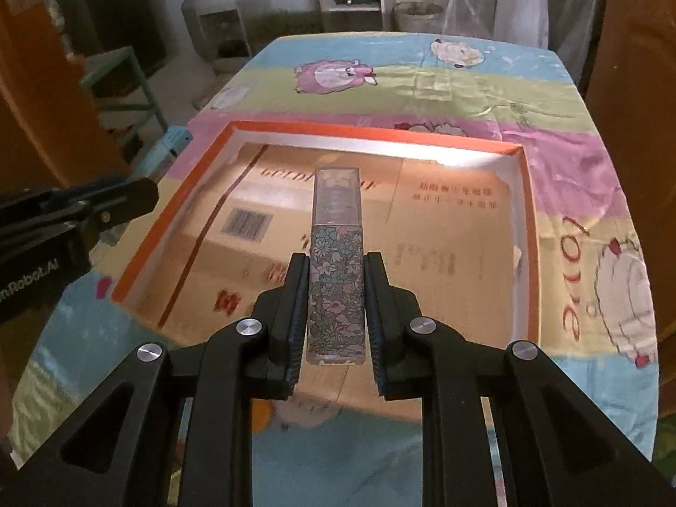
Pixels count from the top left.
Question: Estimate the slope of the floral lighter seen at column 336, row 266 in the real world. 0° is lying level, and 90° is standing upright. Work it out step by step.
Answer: Ends: lower column 338, row 365; upper column 334, row 167
Axis, upper to lower (right, down, forward): [0.02, 0.90, -0.44]
Up: [-0.12, -0.52, -0.84]
Result: 6°

